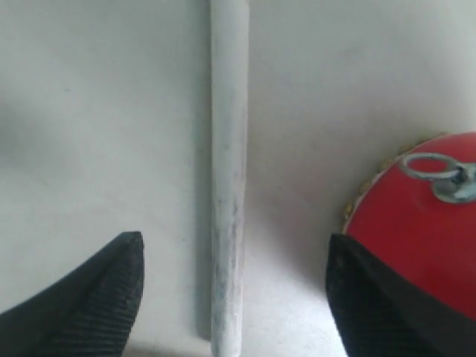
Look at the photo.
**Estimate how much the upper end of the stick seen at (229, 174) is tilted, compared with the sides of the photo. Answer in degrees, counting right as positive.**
1

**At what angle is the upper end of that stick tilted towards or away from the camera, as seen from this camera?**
15 degrees towards

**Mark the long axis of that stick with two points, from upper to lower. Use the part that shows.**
(232, 0) and (226, 356)

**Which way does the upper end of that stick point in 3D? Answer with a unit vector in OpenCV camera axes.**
[0.02, -0.97, -0.22]

